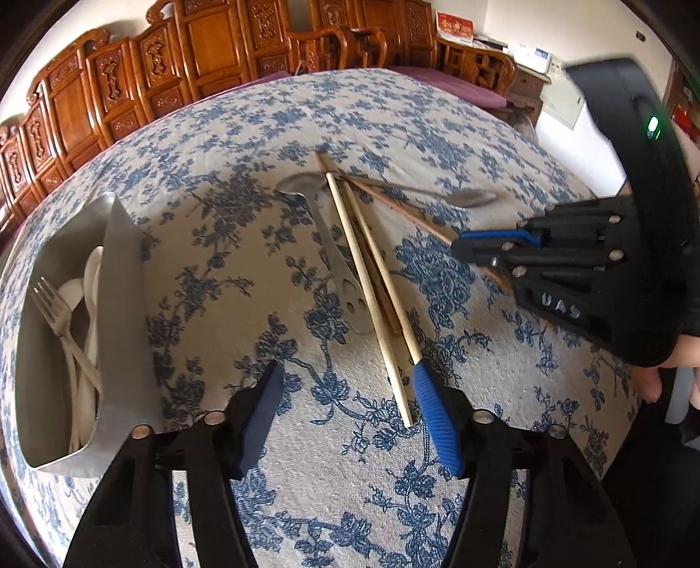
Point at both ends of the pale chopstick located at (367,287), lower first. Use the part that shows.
(409,427) and (320,149)

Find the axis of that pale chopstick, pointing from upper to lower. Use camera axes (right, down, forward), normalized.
(0.24, 0.83, -0.50)

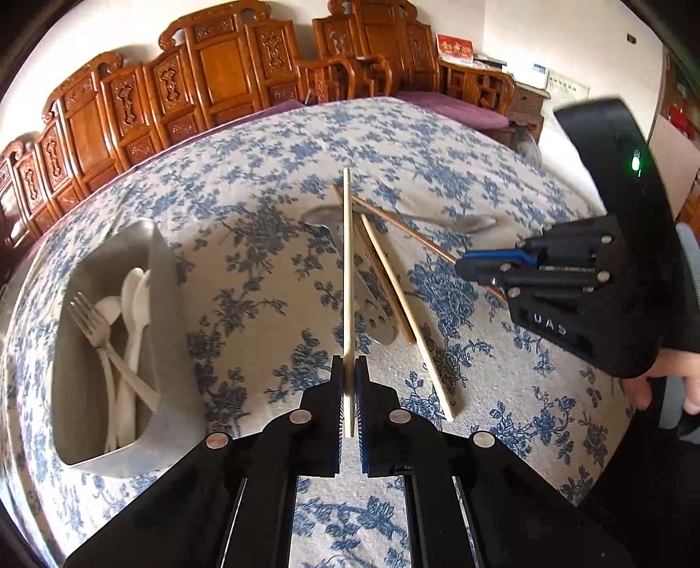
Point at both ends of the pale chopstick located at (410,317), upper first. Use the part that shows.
(362,214) and (452,421)

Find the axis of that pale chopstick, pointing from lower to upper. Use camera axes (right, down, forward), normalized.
(-0.25, -0.75, 0.61)

